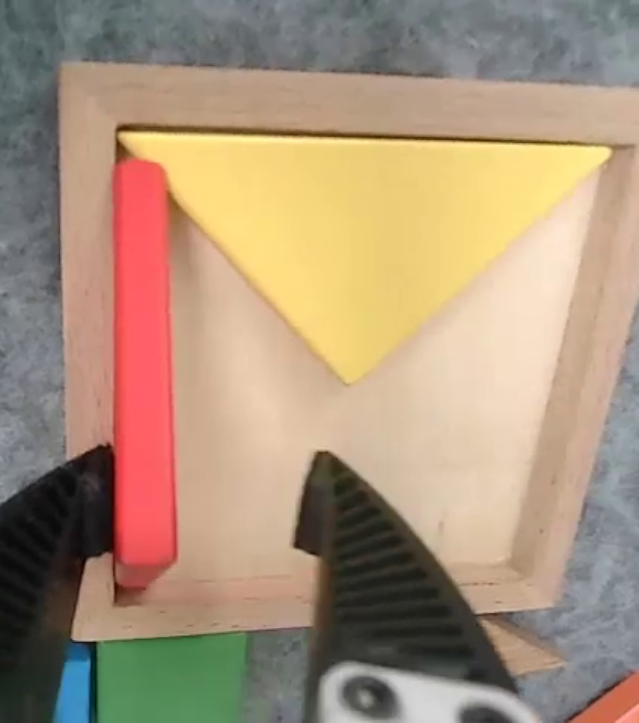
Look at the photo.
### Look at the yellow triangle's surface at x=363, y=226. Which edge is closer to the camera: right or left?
Left

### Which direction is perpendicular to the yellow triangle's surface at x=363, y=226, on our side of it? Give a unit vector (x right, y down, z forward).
(0.39, 0.26, -0.88)

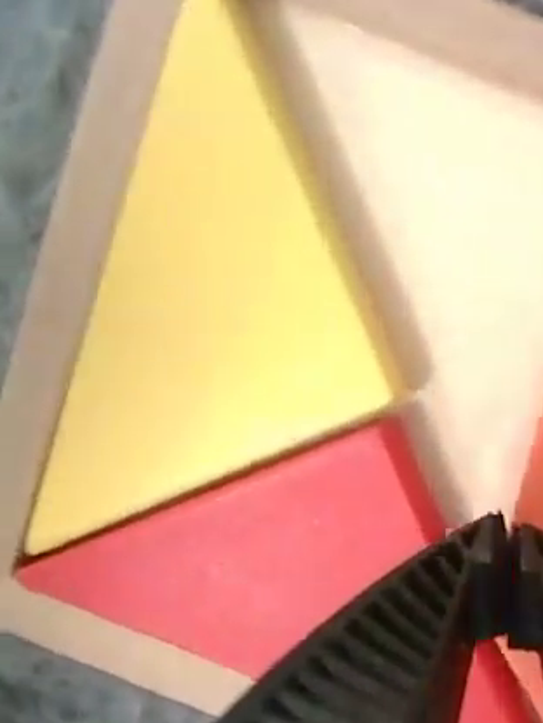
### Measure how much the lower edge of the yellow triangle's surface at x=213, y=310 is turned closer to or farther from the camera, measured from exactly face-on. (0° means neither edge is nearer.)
Farther by 3 degrees

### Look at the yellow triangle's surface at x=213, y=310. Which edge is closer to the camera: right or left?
Right

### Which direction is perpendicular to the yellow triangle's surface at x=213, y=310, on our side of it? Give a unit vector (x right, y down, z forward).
(-0.47, 0.11, -0.87)

